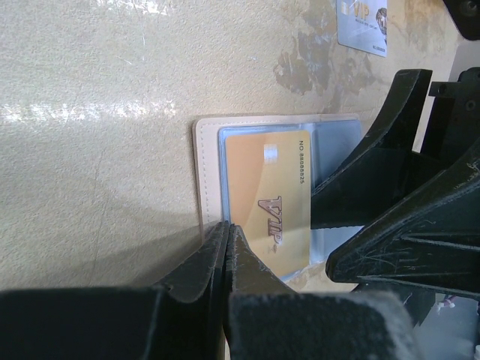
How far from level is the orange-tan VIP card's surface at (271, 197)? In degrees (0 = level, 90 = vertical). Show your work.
Normal (right, down, forward): [0.45, 0.10, -0.89]
Up: [0.65, 0.05, -0.76]
Result: 14°
